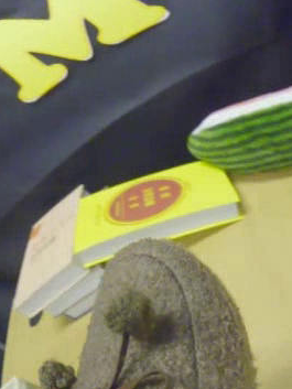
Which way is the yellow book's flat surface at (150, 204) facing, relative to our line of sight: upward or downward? Up
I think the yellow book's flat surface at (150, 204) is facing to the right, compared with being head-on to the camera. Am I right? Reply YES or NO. NO
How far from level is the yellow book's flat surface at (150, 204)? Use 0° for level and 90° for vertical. 21°
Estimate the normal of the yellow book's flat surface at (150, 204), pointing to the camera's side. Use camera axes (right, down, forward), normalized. [-0.34, -0.81, -0.48]
